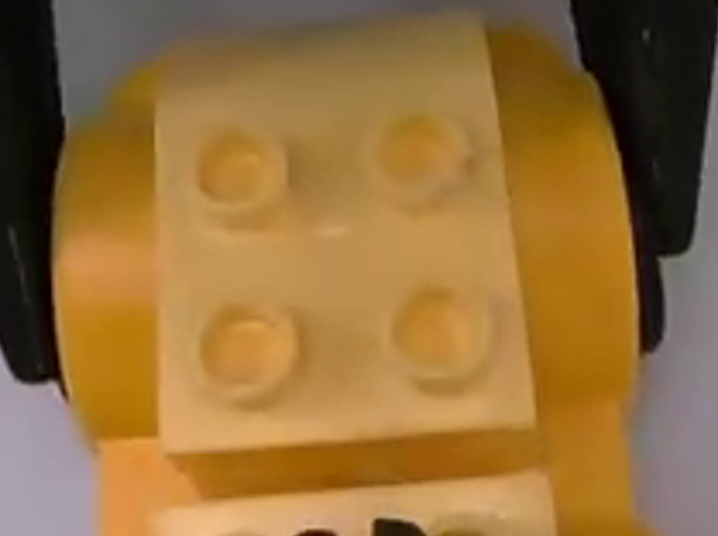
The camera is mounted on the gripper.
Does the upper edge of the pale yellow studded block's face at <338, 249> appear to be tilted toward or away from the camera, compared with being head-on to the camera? Away.
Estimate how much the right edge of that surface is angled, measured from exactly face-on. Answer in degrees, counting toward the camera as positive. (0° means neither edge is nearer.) 6
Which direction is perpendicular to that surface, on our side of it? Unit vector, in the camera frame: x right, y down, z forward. x=-0.08, y=-0.33, z=-0.94
